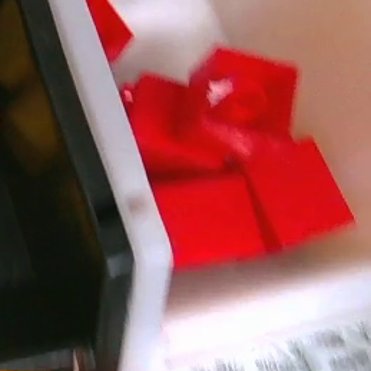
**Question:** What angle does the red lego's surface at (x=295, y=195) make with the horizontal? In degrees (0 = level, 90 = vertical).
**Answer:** 1°

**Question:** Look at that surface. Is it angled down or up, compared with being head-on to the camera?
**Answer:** Up

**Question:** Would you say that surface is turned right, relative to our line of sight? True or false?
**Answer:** True

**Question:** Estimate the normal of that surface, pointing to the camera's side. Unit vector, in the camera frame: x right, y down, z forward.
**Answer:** x=0.42, y=-0.28, z=-0.87

